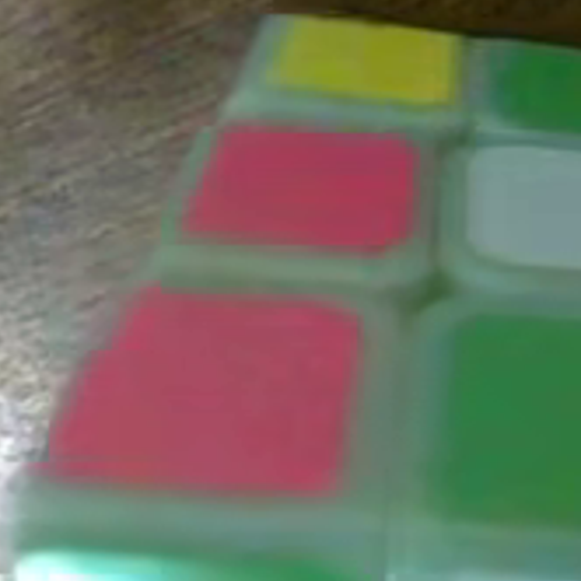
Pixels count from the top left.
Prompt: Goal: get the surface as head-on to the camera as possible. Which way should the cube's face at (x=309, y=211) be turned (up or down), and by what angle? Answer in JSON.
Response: {"turn": "down", "degrees": 53}

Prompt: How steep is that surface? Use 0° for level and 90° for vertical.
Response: 86°

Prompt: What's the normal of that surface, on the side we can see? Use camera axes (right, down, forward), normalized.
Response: x=0.04, y=-0.76, z=-0.65

